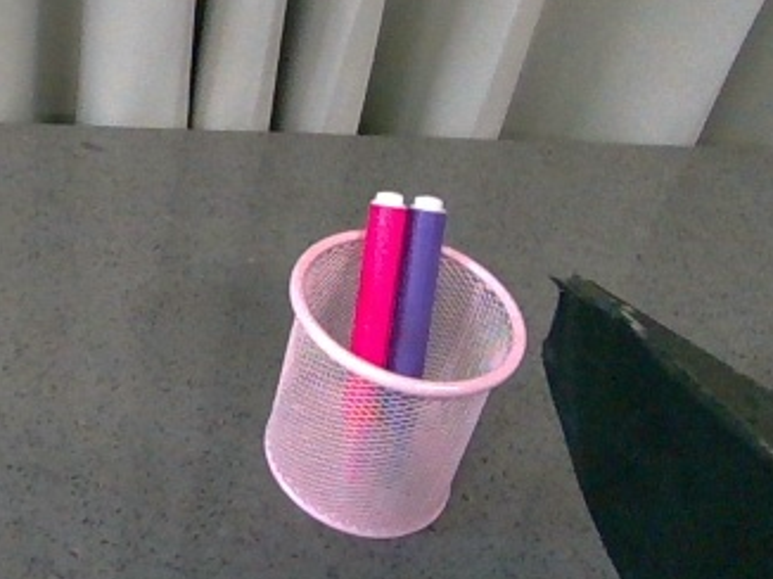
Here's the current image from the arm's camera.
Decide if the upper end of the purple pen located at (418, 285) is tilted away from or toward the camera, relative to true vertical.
Away from the camera.
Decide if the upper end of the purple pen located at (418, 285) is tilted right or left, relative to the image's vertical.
Right.
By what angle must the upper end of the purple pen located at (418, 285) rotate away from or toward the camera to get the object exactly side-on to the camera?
Turn it 6 deg away from the camera.
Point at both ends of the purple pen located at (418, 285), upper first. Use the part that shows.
(431, 197) and (405, 374)
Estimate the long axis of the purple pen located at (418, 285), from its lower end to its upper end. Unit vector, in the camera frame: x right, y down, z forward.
[0.16, -0.98, -0.12]
